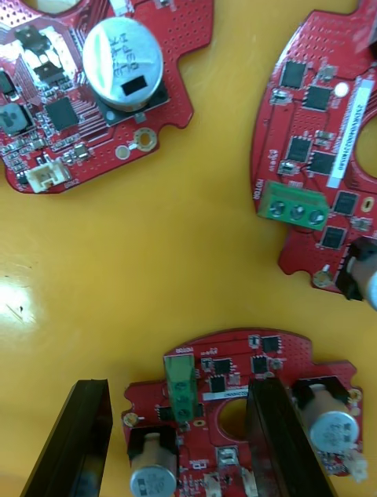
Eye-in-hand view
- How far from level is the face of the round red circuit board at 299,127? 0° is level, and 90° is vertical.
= 8 degrees.
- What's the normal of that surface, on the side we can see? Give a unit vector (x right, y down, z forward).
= (-0.10, 0.33, -0.94)
